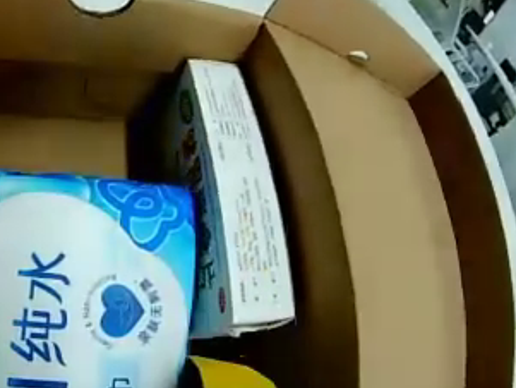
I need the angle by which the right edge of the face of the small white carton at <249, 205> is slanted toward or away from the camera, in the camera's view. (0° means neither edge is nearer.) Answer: 31° away
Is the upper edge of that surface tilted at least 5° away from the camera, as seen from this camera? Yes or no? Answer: yes
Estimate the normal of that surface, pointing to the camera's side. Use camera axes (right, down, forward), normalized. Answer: x=0.49, y=-0.43, z=-0.76
